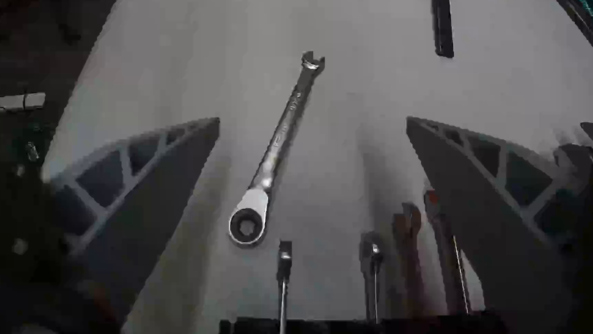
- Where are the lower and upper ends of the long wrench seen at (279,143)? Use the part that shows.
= (237,244) and (317,53)
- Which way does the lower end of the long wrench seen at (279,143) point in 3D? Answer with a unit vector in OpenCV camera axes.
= x=-0.32, y=0.85, z=-0.42
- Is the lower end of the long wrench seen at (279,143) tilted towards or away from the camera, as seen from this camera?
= Towards.
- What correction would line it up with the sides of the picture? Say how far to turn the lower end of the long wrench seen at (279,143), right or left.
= Turn it right by 23 deg.
